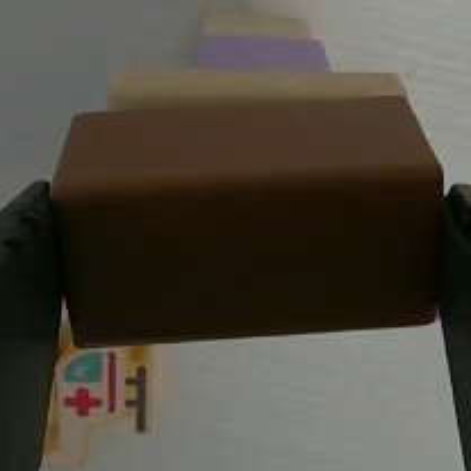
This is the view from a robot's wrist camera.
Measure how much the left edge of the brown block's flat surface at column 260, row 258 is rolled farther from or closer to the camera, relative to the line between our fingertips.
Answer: 1° closer
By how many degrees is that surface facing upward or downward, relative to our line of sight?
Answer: 33° down
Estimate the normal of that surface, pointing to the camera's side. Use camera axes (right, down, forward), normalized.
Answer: x=0.00, y=0.53, z=-0.85
